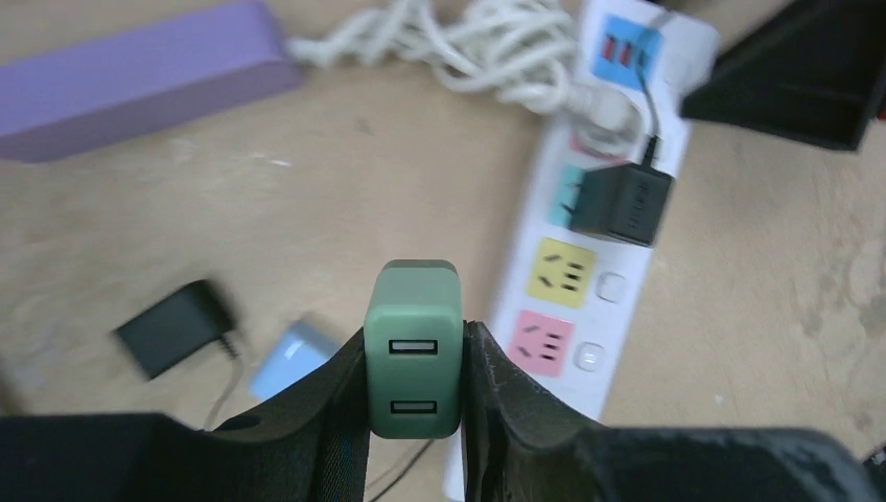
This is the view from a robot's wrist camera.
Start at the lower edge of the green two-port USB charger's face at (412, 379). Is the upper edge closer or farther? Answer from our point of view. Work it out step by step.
Normal (right, down, forward): x=0.01, y=0.24, z=-0.97
Result: closer
